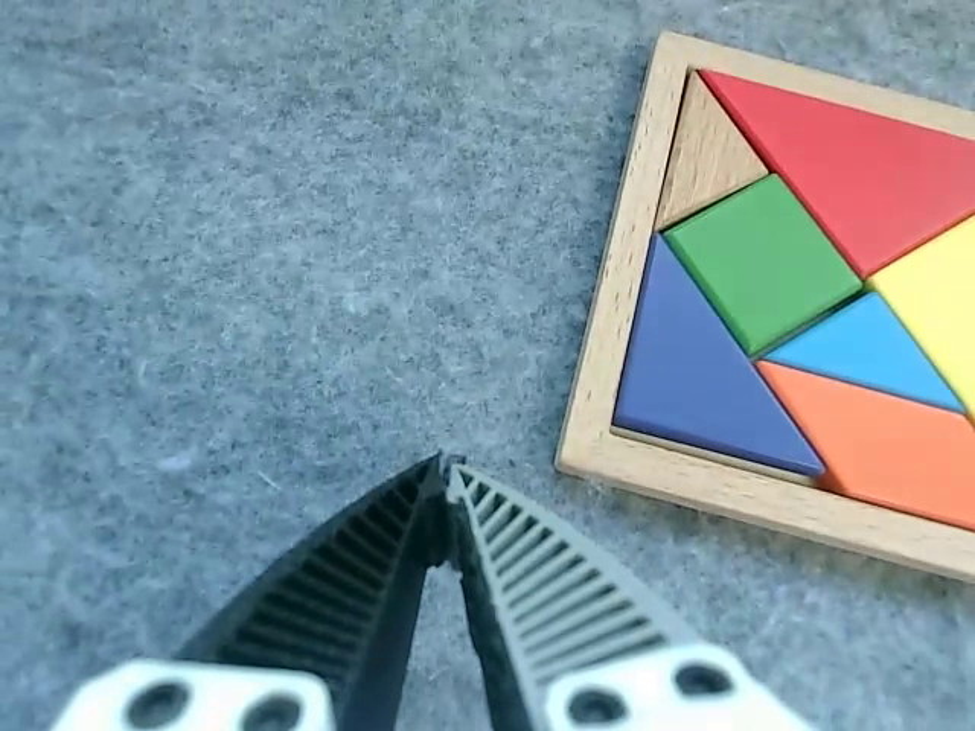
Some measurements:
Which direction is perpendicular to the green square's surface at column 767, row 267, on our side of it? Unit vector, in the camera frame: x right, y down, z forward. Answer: x=0.05, y=-0.31, z=-0.95
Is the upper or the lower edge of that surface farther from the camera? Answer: upper
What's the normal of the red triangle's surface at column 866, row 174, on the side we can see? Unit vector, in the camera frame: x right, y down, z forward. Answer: x=0.07, y=-0.31, z=-0.95
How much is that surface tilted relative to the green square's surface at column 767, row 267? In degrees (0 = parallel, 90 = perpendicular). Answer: 1 degree
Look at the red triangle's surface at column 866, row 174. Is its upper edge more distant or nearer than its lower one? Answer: more distant
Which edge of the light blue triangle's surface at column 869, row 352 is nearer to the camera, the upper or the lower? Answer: lower
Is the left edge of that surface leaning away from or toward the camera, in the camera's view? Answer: toward
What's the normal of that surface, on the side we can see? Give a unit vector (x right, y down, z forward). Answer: x=0.08, y=-0.29, z=-0.95
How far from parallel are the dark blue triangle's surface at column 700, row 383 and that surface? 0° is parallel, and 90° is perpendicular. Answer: 3 degrees
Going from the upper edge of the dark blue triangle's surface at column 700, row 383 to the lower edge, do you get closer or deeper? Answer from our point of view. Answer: closer
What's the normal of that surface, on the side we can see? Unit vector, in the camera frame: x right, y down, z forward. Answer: x=0.02, y=-0.28, z=-0.96
